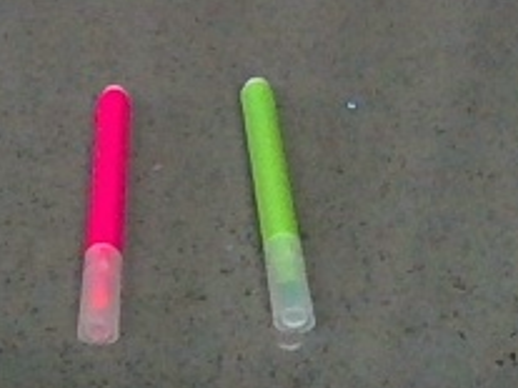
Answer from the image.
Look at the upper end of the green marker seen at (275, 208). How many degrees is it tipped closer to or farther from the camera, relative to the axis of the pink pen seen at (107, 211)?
0°.
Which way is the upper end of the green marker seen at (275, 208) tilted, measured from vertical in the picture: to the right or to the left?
To the left.
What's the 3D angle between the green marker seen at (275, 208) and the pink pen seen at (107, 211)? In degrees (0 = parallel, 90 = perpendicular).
3°.
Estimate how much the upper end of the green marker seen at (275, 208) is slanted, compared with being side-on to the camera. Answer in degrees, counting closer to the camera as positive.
-42
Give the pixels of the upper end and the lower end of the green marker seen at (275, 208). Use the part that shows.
(253, 78) and (298, 348)
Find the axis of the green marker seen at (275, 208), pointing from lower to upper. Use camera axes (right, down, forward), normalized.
(-0.09, -0.74, 0.67)
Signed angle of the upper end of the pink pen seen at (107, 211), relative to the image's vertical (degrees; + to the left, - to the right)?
-4
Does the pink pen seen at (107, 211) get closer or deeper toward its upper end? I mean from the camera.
Deeper.
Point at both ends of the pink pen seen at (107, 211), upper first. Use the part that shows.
(116, 86) and (97, 344)
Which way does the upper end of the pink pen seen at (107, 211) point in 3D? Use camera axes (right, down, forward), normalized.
(-0.04, -0.75, 0.66)
